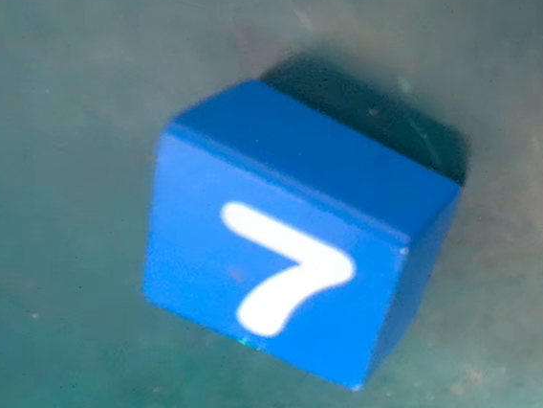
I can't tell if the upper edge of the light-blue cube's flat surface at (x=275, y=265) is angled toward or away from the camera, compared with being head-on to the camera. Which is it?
Toward the camera
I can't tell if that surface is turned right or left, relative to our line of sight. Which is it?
Left
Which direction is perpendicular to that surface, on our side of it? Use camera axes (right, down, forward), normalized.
x=-0.56, y=0.50, z=-0.66
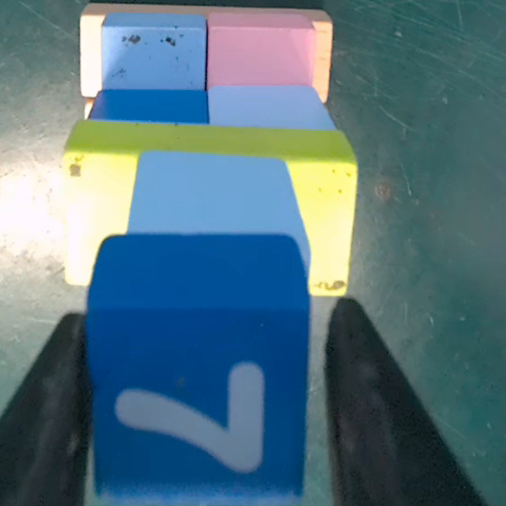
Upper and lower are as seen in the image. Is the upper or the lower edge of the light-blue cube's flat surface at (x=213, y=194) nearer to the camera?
The lower edge
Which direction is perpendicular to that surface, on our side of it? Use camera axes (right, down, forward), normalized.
x=0.08, y=-0.87, z=-0.49
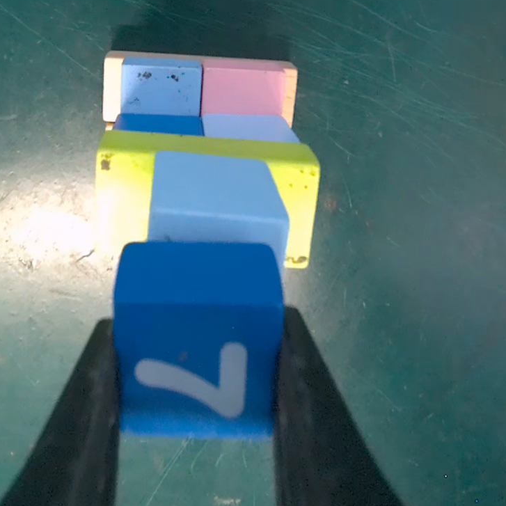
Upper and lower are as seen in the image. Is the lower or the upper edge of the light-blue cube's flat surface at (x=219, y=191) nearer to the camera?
The lower edge
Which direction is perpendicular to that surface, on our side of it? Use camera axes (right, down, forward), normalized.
x=0.13, y=-0.78, z=-0.62
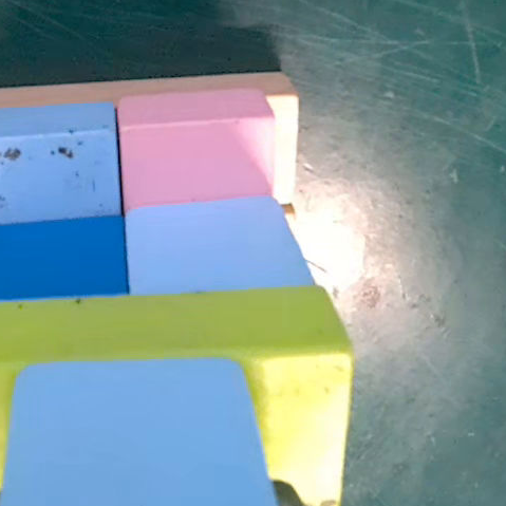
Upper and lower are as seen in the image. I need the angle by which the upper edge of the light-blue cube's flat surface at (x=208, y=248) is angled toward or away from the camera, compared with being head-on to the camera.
55 degrees away from the camera
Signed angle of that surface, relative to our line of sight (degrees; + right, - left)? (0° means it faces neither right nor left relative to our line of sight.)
0
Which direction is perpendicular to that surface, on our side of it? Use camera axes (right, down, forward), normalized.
x=0.03, y=-0.82, z=-0.57
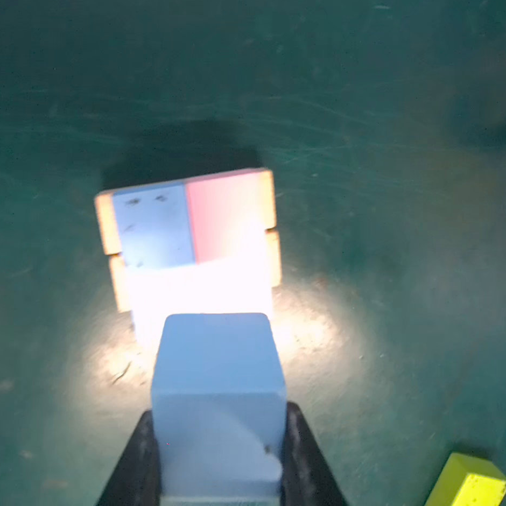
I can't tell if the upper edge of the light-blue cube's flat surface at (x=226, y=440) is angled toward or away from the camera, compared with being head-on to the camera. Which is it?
Toward the camera
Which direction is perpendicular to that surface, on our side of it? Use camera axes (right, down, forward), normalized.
x=0.10, y=0.33, z=-0.94
